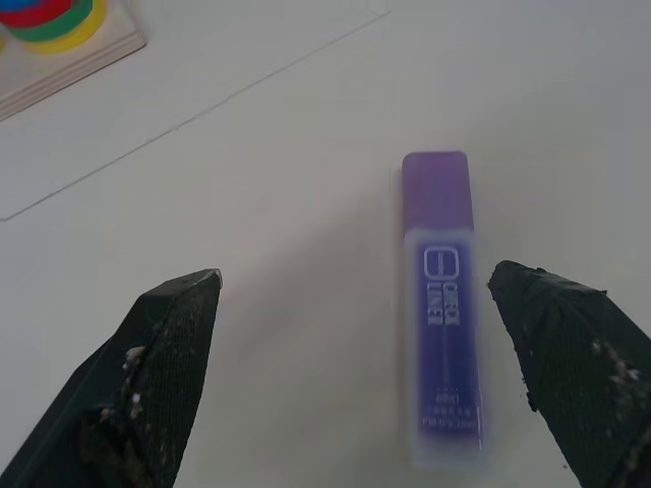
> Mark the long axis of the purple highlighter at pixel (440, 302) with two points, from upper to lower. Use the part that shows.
(434, 152) and (445, 469)
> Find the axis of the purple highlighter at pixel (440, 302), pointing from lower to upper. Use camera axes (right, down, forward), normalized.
(0.07, -0.92, 0.38)
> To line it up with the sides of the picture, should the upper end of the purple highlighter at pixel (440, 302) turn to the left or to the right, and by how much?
Turn it 2 degrees to the right.
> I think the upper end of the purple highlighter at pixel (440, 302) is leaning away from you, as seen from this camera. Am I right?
Yes.
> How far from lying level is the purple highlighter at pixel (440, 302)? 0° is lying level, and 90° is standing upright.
2 degrees.
